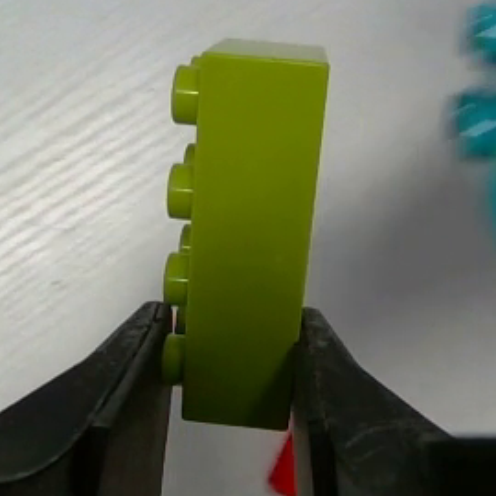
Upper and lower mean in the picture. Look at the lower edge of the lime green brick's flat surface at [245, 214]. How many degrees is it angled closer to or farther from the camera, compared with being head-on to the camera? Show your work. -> Normal (right, down, forward): x=-0.09, y=0.32, z=-0.94
Result: 16° farther
